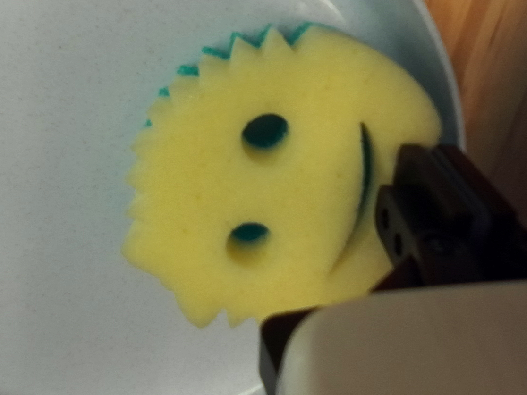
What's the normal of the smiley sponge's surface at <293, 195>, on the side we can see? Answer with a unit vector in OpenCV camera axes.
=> [0.13, 0.30, -0.94]
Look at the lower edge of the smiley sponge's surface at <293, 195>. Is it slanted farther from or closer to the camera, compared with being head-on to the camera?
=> farther from the camera
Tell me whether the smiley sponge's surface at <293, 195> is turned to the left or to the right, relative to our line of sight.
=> to the right
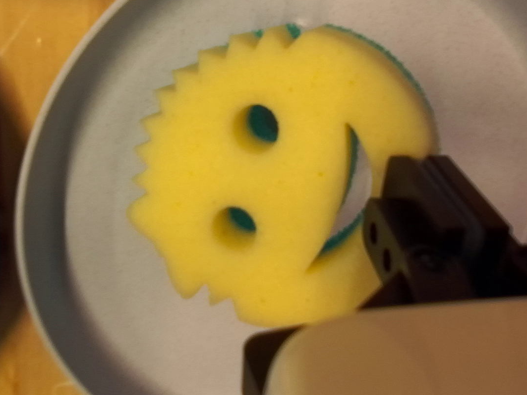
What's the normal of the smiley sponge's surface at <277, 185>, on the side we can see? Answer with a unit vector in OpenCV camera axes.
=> [-0.21, 0.25, -0.95]
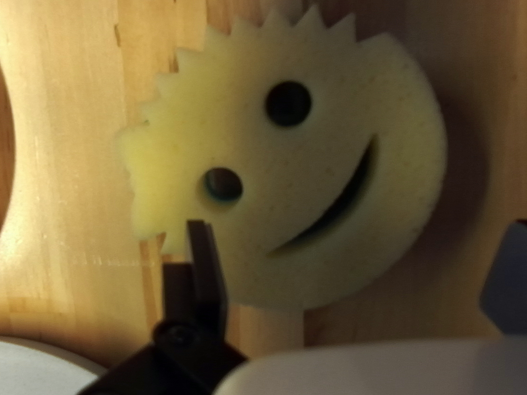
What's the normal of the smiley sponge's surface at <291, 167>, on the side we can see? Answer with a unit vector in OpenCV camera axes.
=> [0.02, 0.14, -0.99]
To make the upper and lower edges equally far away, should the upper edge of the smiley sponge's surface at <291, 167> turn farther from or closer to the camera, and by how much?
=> turn it farther from the camera by 5 deg
